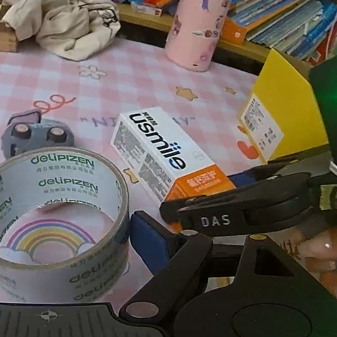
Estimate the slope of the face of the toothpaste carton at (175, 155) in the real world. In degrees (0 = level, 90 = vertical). 4 degrees
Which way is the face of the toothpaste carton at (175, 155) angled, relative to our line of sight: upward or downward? upward
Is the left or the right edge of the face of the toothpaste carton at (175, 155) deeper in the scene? the right edge
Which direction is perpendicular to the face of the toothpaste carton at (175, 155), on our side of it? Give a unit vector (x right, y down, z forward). x=0.31, y=-0.69, z=-0.65
